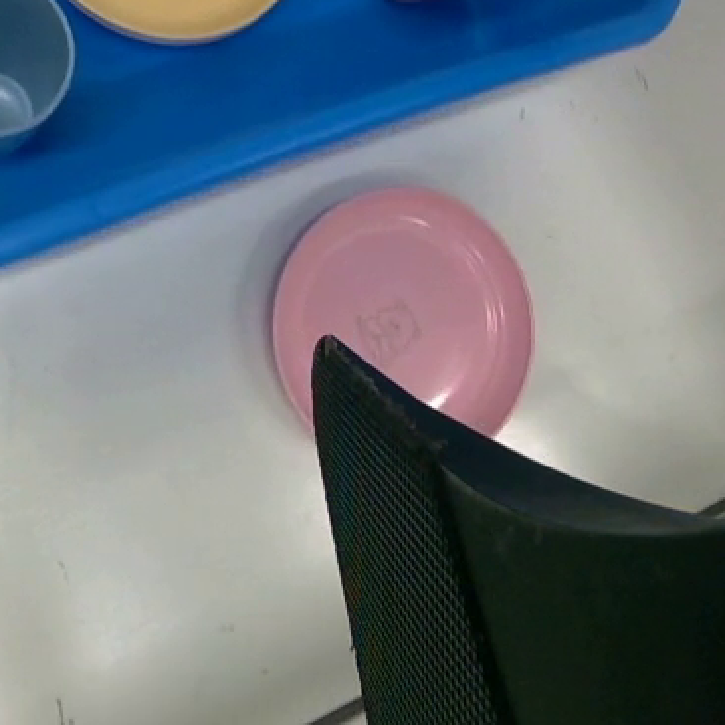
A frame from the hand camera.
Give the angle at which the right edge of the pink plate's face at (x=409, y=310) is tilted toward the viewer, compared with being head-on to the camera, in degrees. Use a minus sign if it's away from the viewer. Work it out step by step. Normal (right, down, forward): (0.43, 0.07, -0.90)
Result: -29
